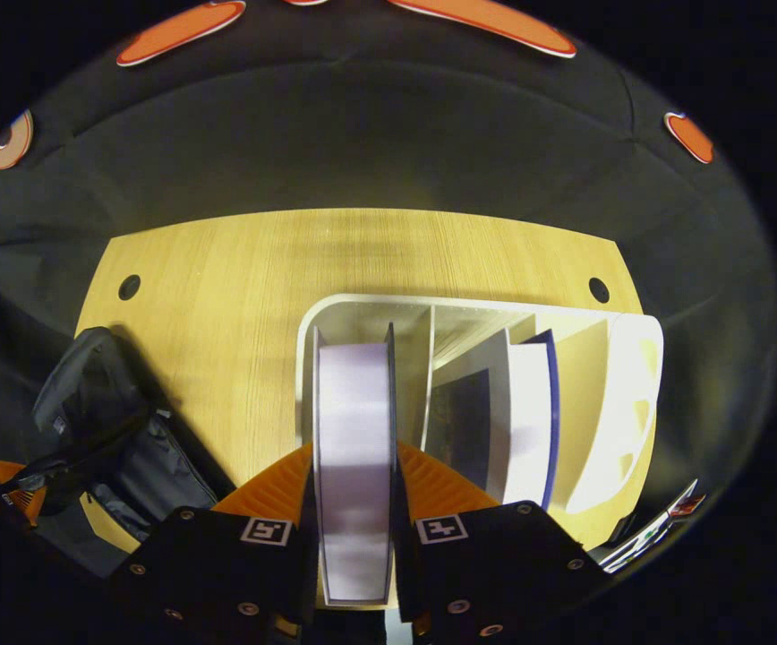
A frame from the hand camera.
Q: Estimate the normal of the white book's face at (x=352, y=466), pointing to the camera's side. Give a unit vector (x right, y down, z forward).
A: x=0.06, y=-0.48, z=-0.88
